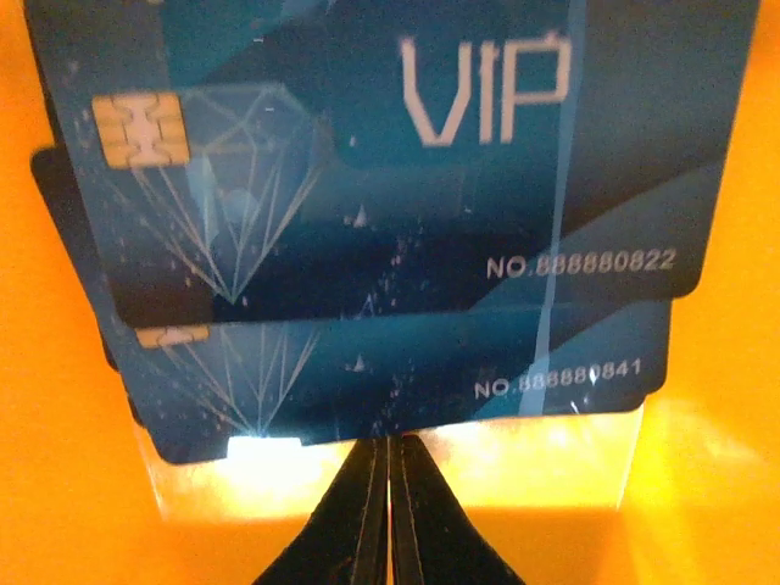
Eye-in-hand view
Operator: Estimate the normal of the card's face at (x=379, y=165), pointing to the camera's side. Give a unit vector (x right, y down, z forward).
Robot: x=-0.01, y=0.44, z=-0.90
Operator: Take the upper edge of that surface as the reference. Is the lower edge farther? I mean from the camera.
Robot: yes
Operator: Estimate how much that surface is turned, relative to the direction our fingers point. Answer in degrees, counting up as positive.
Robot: 0
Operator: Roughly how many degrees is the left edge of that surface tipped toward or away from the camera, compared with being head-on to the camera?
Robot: away by 2 deg
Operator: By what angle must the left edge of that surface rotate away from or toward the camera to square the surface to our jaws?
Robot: turn it toward the camera by 1 deg
